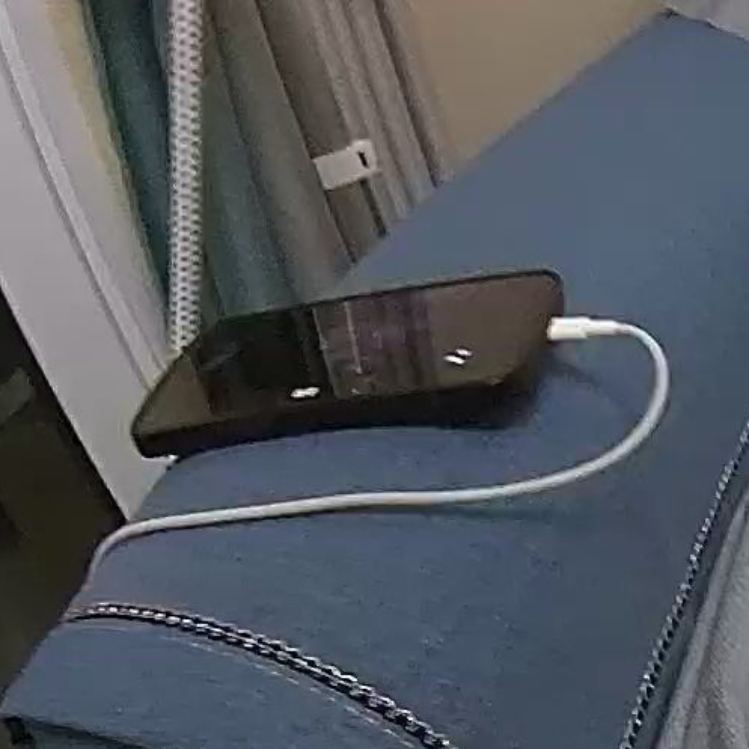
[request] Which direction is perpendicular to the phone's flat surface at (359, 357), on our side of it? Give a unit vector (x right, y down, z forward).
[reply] [-0.32, -0.81, -0.49]
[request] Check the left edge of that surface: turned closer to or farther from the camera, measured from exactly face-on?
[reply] Farther.
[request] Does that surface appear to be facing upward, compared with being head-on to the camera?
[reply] Yes.
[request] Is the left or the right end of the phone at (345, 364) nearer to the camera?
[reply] Right.
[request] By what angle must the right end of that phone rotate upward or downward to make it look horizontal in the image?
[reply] Turn it down by 11°.
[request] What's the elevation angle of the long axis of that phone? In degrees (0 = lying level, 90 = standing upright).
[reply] 6°.
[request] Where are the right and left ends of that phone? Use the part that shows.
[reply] (566, 328) and (128, 413)
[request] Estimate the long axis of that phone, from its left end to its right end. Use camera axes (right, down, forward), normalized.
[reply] [0.92, -0.13, -0.37]
